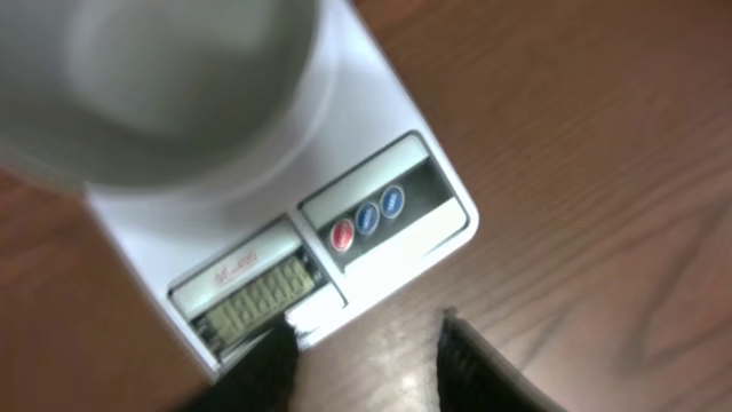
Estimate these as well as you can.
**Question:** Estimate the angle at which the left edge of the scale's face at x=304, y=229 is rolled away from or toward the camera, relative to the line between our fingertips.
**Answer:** 6° toward

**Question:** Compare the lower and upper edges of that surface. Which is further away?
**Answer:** Lower

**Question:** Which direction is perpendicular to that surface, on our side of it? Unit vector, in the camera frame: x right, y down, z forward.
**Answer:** x=0.10, y=0.09, z=-0.99

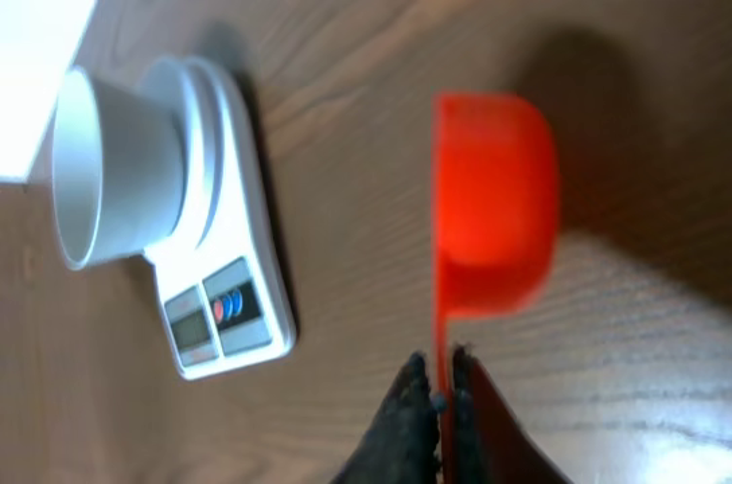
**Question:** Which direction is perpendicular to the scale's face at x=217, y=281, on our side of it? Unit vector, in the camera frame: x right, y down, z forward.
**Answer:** x=-0.71, y=0.12, z=-0.70

